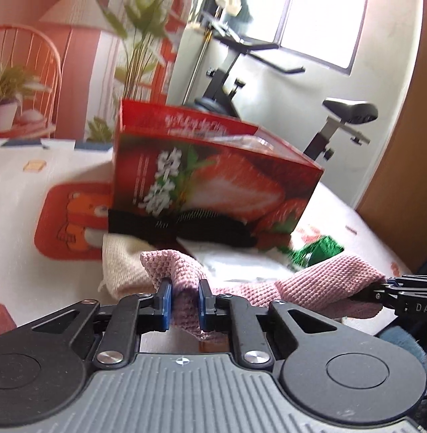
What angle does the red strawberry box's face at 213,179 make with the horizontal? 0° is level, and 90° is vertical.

90 degrees

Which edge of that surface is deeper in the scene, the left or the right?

right

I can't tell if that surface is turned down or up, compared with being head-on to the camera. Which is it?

down

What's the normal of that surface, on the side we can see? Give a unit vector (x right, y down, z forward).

x=0.30, y=0.58, z=-0.76

